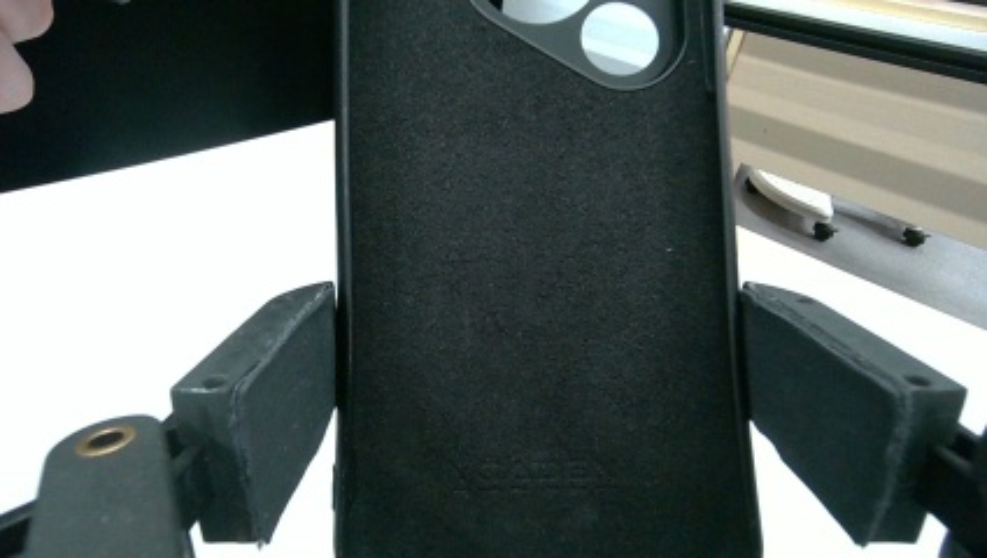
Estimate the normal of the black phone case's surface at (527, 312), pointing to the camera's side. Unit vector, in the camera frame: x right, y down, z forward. x=0.05, y=-0.17, z=-0.98
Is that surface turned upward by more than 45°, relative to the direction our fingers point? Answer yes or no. no
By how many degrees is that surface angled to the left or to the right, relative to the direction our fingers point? right by 3°
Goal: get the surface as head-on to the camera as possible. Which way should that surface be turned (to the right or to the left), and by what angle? turn it left by 7°
